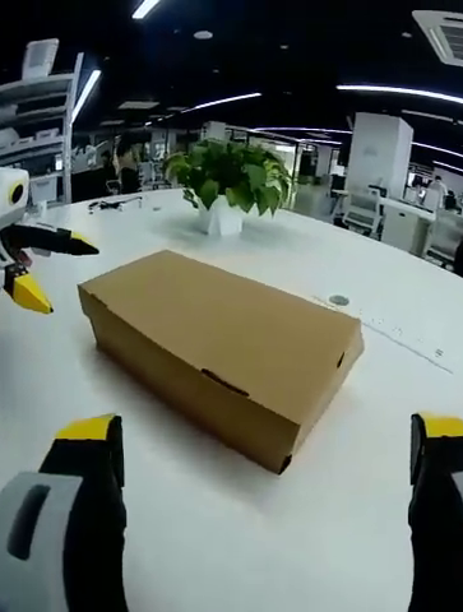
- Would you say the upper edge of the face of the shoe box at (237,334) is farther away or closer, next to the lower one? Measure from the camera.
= farther away
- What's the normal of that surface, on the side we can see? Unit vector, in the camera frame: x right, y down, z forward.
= [0.03, -0.85, -0.52]
